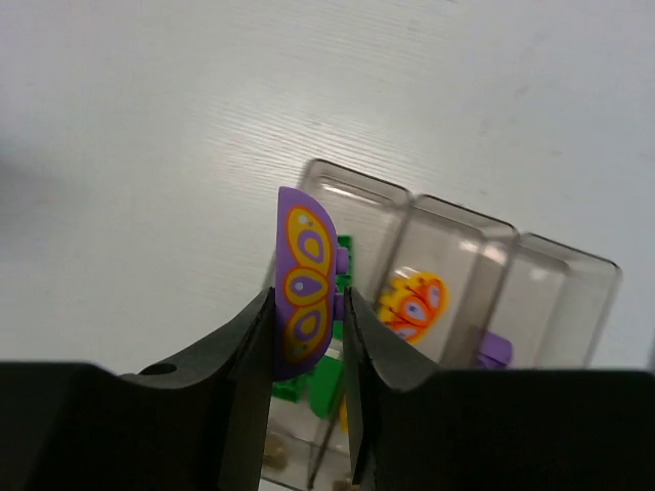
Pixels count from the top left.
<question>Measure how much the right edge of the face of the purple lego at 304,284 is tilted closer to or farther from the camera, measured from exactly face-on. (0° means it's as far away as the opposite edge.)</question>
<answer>8° farther</answer>
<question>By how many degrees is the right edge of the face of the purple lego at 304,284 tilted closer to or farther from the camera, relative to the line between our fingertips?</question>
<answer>11° farther</answer>
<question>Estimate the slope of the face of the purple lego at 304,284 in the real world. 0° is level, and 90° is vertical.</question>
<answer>12°</answer>
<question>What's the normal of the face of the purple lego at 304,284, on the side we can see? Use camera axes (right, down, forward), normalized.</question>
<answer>[0.19, 0.03, -0.98]</answer>
